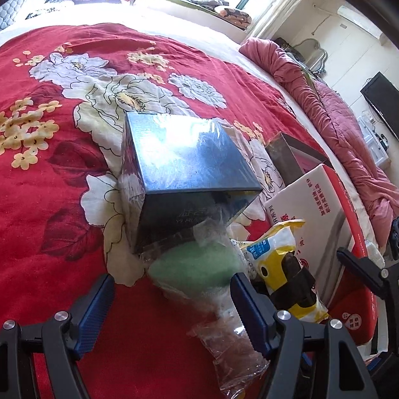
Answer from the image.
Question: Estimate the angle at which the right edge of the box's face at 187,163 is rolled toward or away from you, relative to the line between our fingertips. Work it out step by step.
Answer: Normal (right, down, forward): (0.37, -0.56, -0.74)
Line between the fingertips: (0.99, 0.02, 0.14)
Result: away from me by 15 deg

